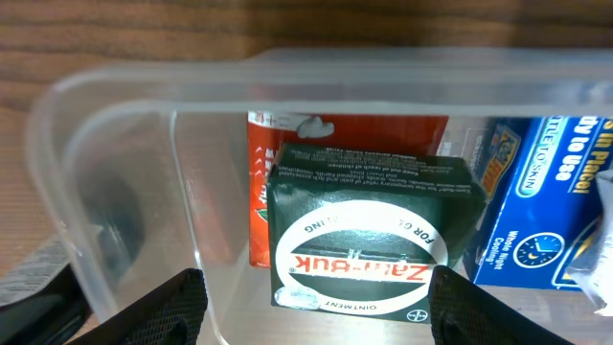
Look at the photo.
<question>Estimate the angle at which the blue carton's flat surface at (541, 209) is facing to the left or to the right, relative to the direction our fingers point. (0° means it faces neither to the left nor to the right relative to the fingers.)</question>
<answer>6 degrees left</answer>
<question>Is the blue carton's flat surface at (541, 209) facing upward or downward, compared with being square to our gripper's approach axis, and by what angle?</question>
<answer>3 degrees down</answer>
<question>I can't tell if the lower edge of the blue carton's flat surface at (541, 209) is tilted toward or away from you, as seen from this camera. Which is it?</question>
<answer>away</answer>
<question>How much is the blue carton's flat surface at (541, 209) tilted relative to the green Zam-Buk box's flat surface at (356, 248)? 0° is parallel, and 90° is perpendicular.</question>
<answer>4 degrees</answer>
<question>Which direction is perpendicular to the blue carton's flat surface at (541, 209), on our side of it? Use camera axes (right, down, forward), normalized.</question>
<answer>[-0.12, 0.48, -0.87]</answer>
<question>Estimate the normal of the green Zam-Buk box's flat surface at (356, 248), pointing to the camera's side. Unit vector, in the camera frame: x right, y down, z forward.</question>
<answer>[-0.08, 0.43, -0.90]</answer>
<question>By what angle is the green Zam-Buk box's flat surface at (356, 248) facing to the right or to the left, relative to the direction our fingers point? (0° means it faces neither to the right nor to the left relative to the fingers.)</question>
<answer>4 degrees left</answer>
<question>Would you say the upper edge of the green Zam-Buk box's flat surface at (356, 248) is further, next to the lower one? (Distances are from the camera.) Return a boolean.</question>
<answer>false</answer>
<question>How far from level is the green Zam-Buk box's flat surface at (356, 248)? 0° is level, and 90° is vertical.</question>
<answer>3 degrees</answer>
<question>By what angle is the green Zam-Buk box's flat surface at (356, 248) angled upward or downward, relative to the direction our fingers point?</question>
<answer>0 degrees</answer>
